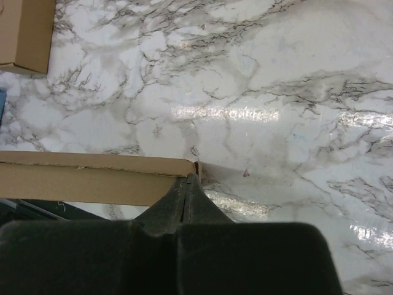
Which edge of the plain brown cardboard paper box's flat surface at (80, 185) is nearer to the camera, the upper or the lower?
upper
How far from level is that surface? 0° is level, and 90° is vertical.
25 degrees
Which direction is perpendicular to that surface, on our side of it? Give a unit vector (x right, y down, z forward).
x=-0.06, y=0.11, z=-0.99
